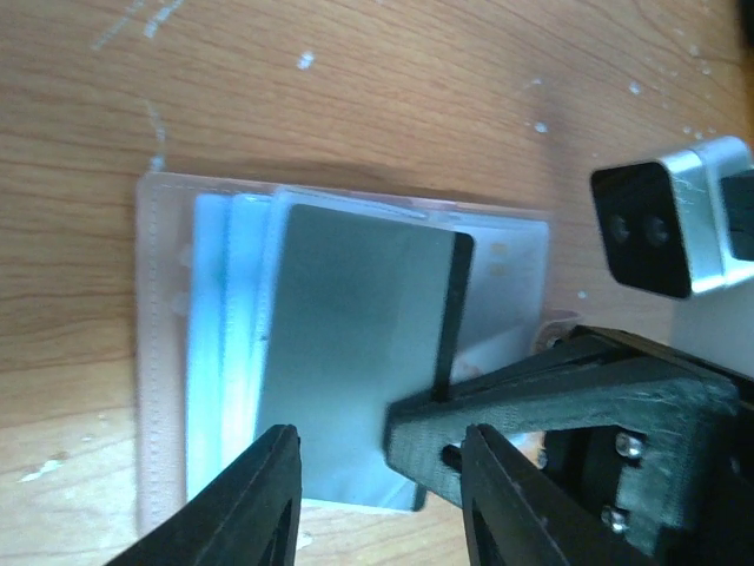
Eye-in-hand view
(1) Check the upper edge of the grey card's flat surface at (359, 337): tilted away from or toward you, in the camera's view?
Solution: toward
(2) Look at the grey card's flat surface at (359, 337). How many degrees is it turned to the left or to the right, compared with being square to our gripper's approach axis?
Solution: right by 8°
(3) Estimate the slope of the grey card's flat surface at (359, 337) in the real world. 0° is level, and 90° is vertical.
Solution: 23°
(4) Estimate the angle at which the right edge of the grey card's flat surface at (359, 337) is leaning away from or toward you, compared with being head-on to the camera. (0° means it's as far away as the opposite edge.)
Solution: away by 5°
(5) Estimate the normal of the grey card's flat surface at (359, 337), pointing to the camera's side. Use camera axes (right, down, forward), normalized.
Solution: [0.12, 0.10, -0.99]
